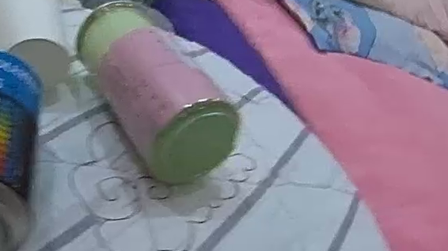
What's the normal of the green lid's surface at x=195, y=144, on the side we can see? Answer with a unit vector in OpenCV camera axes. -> (0.53, 0.59, -0.61)
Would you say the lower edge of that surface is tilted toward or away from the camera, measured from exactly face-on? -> Away.
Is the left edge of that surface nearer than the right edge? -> Yes.
